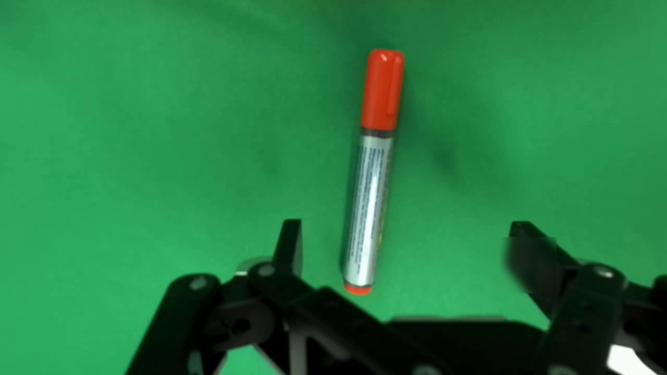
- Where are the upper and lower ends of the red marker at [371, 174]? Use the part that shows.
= [390, 50] and [353, 294]
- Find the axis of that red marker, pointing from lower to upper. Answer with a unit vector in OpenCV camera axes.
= (0.11, -0.93, -0.36)
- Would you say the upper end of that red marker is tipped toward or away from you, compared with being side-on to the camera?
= Toward me.
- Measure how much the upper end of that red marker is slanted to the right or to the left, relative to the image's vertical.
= 9 degrees to the right.
